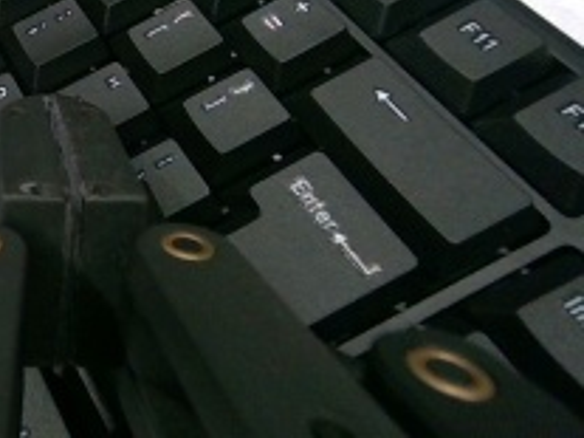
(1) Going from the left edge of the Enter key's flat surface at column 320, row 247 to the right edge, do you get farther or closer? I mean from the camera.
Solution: Farther
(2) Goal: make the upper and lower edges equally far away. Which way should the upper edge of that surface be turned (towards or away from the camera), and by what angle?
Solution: Turn it 17° towards the camera
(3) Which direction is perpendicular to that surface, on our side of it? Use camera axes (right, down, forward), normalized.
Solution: x=0.18, y=-0.32, z=-0.93
